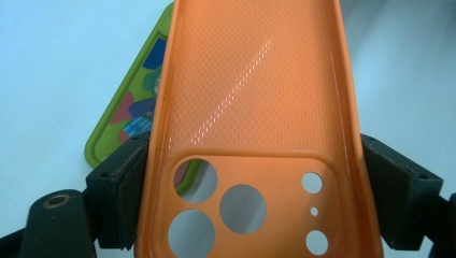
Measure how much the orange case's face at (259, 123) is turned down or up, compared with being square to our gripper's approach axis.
39° up
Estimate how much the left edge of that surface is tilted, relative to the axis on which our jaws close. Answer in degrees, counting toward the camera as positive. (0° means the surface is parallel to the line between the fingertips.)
-1
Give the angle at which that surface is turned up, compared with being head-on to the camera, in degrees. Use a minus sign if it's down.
23
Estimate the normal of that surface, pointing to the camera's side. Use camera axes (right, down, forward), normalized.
[-0.01, -0.36, -0.93]
